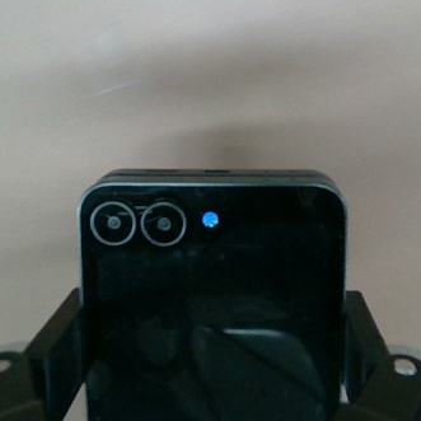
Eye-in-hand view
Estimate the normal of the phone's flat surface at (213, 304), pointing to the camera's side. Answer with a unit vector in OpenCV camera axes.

[-0.08, 0.27, -0.96]

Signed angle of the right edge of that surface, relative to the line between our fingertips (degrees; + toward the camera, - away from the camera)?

0

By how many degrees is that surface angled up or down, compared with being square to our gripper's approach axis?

0°

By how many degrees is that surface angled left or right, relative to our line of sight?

4° left

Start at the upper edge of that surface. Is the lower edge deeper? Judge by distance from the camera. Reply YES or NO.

YES

